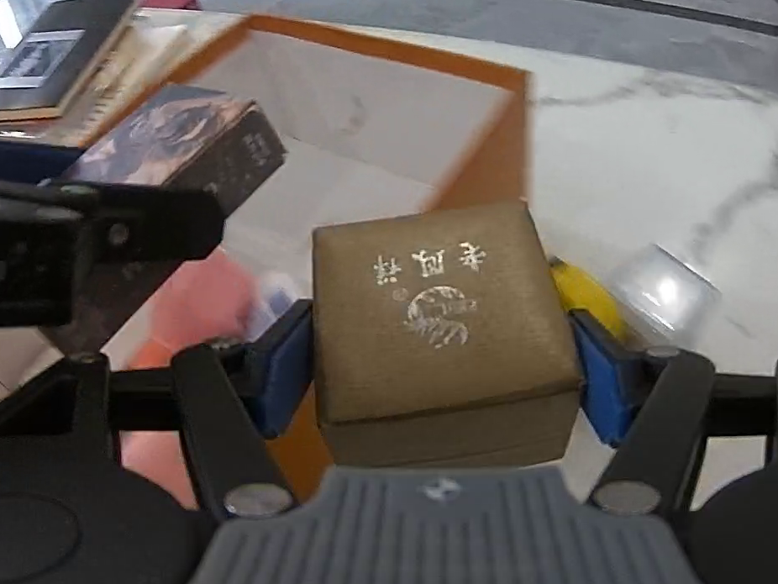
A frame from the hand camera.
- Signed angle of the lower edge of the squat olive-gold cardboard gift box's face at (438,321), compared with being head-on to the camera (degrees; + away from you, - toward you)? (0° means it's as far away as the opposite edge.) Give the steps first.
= Normal (right, down, forward): [-0.08, -0.56, -0.82]
Result: -31
